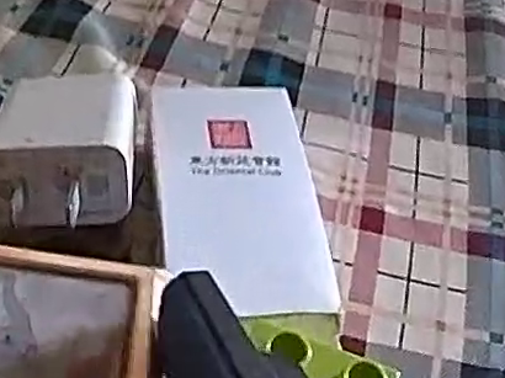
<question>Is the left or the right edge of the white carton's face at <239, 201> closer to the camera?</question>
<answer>Left.</answer>
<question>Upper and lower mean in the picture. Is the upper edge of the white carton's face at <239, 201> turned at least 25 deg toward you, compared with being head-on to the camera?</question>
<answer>Nope.</answer>
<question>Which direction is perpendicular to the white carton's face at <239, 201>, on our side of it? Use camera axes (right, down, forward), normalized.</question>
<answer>x=0.20, y=-0.68, z=-0.70</answer>
